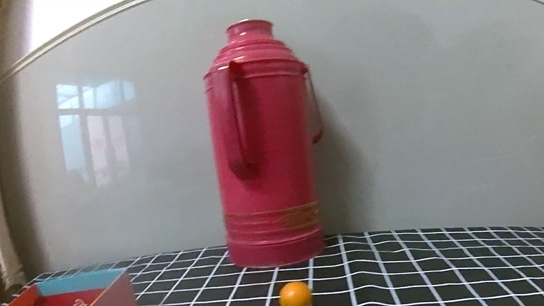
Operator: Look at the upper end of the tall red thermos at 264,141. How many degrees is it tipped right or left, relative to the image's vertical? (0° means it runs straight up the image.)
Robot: 5° left
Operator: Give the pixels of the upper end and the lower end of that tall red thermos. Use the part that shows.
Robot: 256,18 and 276,267
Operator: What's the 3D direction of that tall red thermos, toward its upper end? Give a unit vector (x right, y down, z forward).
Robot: x=-0.08, y=-1.00, z=-0.03
